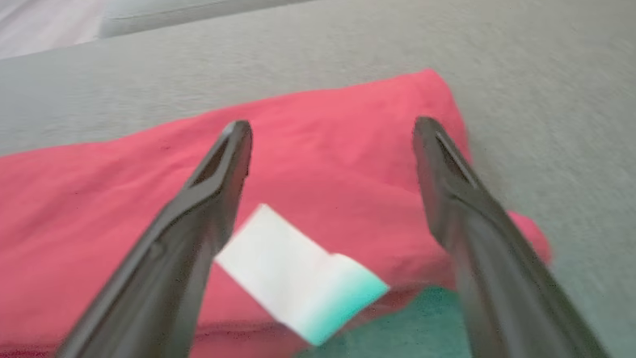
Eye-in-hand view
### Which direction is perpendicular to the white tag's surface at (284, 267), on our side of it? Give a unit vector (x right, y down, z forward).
(-0.17, -0.51, -0.84)

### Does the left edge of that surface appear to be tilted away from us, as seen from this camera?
yes

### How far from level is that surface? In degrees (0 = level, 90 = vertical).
12 deg

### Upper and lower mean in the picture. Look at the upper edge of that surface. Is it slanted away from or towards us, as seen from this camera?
away

